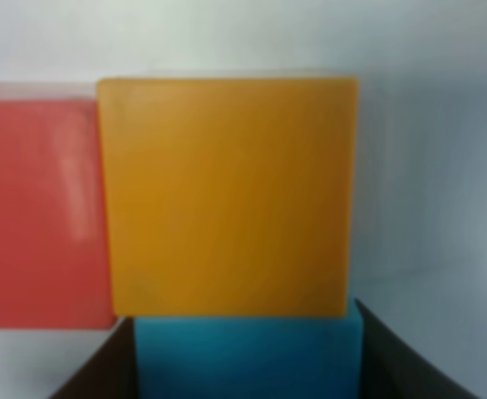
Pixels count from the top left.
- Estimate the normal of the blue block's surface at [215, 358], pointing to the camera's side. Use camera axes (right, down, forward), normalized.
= x=0.00, y=0.35, z=-0.94
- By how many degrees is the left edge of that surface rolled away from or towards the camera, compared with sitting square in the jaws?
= Away from the camera by 4 degrees.
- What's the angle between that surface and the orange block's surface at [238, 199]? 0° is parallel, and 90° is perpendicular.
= 6 degrees.
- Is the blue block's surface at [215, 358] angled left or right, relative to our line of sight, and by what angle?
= Left by 4 degrees.
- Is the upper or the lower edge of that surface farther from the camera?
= The lower edge.
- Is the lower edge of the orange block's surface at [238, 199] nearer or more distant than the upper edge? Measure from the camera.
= More distant.
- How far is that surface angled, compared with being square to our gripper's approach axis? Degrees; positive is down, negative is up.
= -8
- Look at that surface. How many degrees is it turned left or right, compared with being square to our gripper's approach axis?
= Left by 3 degrees.
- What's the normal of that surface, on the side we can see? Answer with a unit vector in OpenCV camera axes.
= x=0.01, y=0.25, z=-0.97
